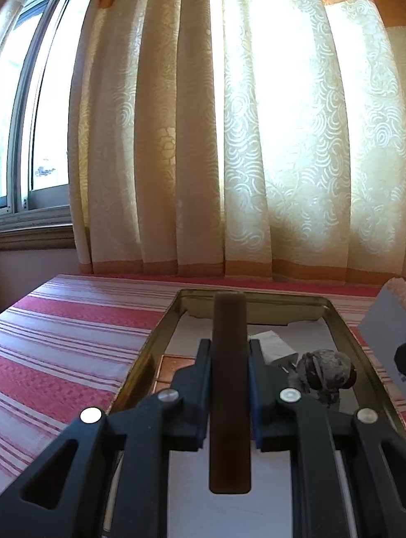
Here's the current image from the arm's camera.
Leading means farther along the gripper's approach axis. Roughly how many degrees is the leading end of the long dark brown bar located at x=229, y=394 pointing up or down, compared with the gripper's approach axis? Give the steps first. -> Ends: upper x=229, y=292; lower x=230, y=494
Axis, lower to upper (right, down, forward): x=0.06, y=-0.78, z=0.63
Fingers: x=0.09, y=-0.21, z=0.97
Result: up by 39 degrees
